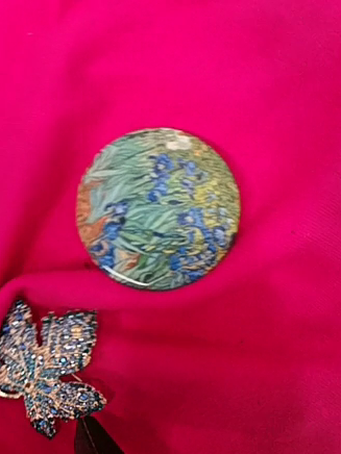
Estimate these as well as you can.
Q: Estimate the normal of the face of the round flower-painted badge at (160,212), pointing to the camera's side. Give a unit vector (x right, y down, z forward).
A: x=0.00, y=-0.20, z=-0.98
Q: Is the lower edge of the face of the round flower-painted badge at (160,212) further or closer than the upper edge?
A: closer
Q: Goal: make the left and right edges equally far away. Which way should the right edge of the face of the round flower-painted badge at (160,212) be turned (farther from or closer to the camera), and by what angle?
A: turn it 2 deg farther from the camera
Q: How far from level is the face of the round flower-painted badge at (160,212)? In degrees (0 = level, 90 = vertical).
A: 9 deg
